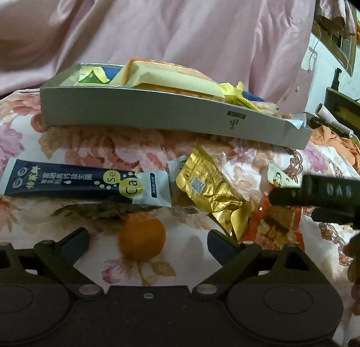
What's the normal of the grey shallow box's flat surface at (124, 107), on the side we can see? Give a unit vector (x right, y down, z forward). [0.27, 0.65, -0.71]
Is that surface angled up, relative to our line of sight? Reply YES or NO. NO
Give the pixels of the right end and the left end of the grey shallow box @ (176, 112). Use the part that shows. (309, 143) and (39, 107)
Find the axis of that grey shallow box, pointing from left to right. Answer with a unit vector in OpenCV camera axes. [0.92, 0.02, 0.39]
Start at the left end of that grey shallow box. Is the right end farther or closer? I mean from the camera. Farther.
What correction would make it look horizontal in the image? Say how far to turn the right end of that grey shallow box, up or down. Turn it up by 8°.
